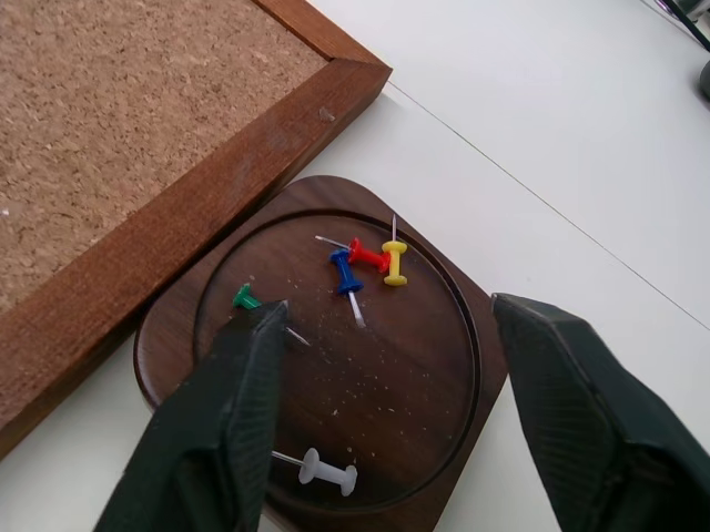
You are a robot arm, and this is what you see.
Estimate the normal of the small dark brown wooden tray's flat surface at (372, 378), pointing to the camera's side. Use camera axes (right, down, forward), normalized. [0.37, -0.38, -0.85]
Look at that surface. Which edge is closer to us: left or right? left
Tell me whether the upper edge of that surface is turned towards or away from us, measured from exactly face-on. away
